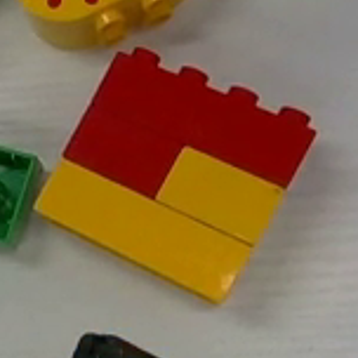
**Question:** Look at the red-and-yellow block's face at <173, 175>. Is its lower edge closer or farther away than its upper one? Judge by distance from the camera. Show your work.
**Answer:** Normal (right, down, forward): x=-0.01, y=-0.18, z=-0.98
Result: closer

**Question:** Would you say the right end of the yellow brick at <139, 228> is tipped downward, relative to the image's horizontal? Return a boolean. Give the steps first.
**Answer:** Ends: right <237, 277>; left <46, 182>
Result: true

